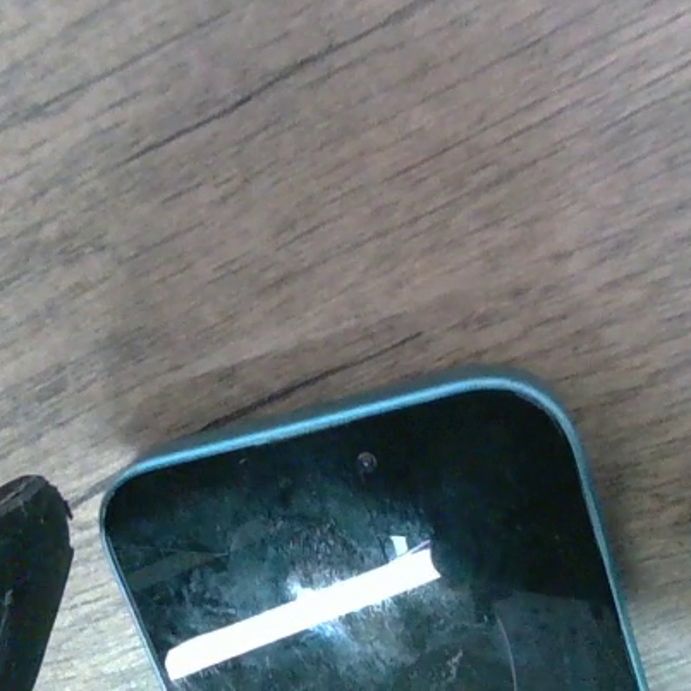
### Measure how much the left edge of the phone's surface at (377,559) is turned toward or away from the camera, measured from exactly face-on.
Away by 7 degrees.

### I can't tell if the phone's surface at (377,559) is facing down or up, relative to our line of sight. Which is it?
Down.

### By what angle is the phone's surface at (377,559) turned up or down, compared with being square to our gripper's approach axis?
Up by 13 degrees.

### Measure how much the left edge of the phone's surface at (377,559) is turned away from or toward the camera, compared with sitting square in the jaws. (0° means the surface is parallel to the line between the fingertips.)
Away by 6 degrees.

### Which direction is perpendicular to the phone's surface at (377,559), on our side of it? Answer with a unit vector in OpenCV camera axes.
[-0.14, 0.30, -0.94]

